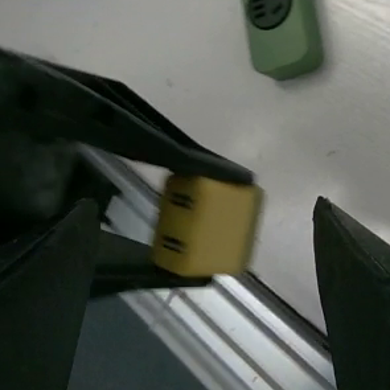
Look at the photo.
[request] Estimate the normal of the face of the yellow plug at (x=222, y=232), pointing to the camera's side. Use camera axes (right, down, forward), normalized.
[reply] x=0.63, y=0.23, z=-0.74
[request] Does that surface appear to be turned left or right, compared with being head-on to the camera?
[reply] Right
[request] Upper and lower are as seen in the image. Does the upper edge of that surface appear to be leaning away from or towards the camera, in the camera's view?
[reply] Towards
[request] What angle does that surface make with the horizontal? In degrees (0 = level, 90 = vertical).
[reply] 77°
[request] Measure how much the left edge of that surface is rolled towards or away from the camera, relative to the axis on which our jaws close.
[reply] Towards by 42°
